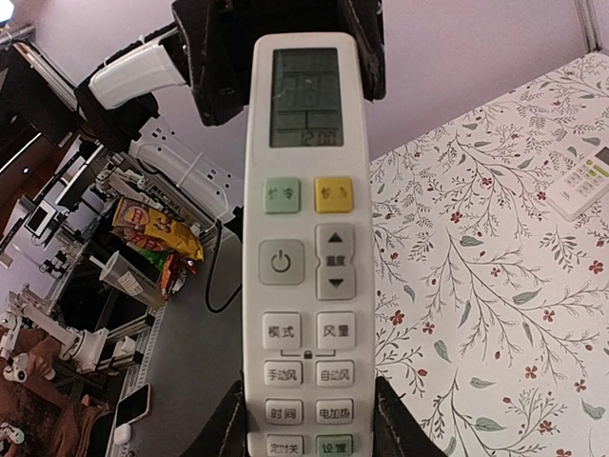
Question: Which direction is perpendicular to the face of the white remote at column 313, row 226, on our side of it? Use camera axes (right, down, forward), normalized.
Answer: (-0.03, -0.16, -0.99)

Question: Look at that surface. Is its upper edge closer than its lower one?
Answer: nope

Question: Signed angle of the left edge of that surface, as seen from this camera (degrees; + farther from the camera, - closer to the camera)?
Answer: 0

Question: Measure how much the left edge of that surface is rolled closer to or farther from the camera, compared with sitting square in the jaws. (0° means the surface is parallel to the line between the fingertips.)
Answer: farther by 1 deg

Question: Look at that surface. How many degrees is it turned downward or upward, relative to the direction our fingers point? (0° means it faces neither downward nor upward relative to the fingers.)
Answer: up by 35 deg

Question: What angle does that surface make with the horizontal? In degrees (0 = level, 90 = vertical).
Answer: 49 deg

